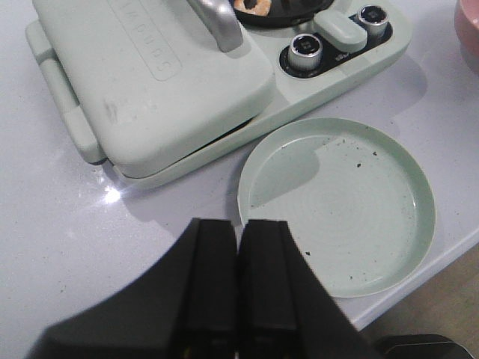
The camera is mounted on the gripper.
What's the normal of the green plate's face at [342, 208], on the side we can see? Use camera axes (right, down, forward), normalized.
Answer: (-0.04, -0.43, -0.90)
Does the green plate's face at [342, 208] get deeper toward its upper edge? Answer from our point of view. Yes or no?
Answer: Yes
